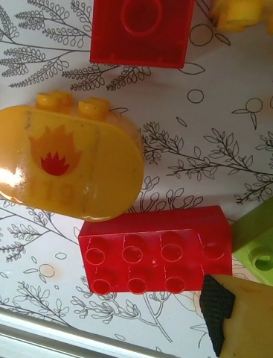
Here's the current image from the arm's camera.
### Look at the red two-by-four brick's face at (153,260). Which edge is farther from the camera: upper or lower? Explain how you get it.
Normal (right, down, forward): (-0.06, 0.24, -0.97)
Result: Lower.

